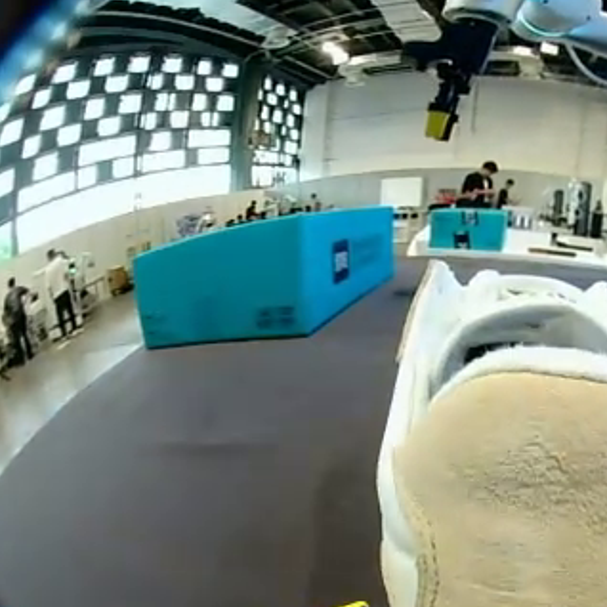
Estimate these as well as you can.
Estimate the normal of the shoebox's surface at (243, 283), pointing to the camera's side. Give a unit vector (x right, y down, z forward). (-0.44, 0.27, -0.86)
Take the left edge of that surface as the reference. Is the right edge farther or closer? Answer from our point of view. Closer.
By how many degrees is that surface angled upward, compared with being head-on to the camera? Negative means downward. -17
